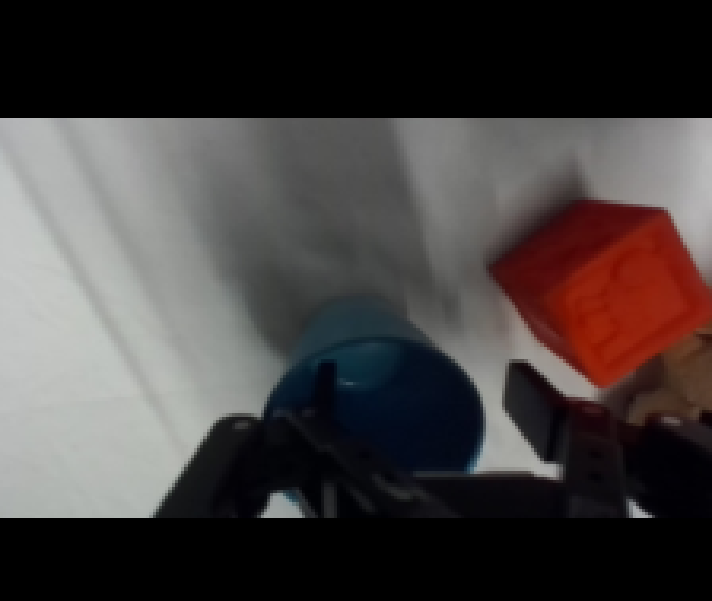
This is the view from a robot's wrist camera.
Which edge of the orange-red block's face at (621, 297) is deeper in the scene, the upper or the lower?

the lower edge

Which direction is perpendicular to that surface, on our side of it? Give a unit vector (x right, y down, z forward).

x=0.04, y=0.27, z=-0.96

